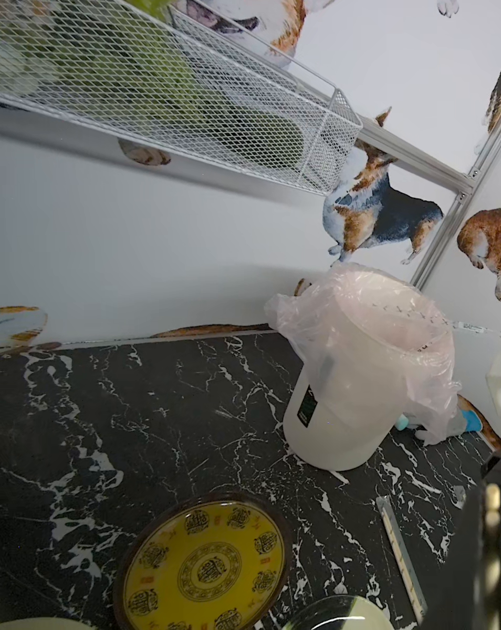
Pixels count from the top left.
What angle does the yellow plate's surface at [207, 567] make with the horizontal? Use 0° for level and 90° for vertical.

0 degrees

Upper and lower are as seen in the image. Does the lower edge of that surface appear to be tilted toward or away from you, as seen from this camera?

Toward

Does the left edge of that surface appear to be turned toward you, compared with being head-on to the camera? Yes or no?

Yes

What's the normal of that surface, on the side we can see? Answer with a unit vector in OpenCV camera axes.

[0.28, -0.78, -0.56]

